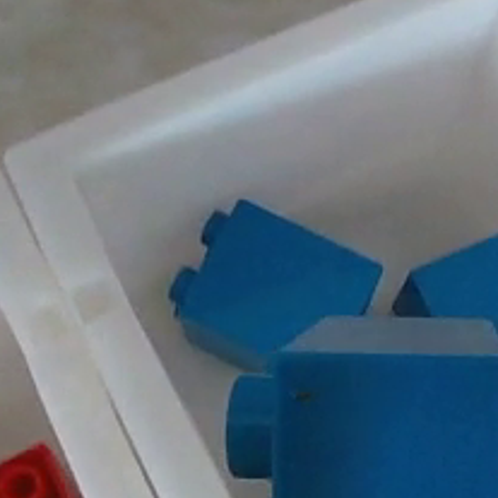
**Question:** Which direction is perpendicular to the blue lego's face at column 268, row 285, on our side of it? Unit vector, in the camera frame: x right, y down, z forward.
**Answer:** [-0.04, -0.32, -0.95]

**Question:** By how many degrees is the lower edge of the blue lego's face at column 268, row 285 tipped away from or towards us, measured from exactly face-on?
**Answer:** Towards by 16 deg

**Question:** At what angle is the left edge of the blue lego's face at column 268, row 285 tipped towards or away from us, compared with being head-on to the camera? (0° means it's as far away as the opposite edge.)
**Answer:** Away by 1 deg

